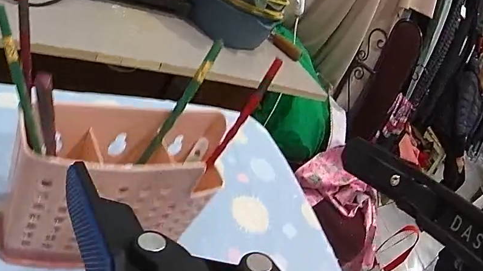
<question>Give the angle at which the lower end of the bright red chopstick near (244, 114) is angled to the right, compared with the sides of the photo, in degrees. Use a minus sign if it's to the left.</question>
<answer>-35</answer>
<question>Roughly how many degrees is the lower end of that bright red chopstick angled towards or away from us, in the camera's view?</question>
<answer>towards us by 5°</answer>
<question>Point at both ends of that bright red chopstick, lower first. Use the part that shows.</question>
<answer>(205, 168) and (280, 59)</answer>
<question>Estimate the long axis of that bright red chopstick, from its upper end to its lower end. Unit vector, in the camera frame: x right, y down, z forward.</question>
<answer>x=-0.61, y=0.79, z=-0.04</answer>
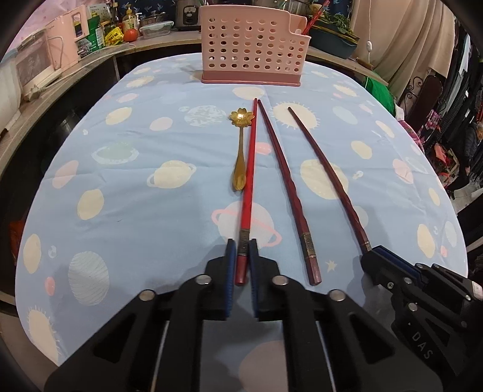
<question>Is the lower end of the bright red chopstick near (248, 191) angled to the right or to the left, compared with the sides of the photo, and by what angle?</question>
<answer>to the left by 5°</answer>
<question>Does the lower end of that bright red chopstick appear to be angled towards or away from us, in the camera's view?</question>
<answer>towards us</answer>
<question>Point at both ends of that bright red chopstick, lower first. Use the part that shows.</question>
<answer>(239, 285) and (255, 98)</answer>
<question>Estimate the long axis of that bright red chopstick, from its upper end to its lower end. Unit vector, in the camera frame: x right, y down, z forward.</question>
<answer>x=-0.09, y=0.83, z=-0.55</answer>
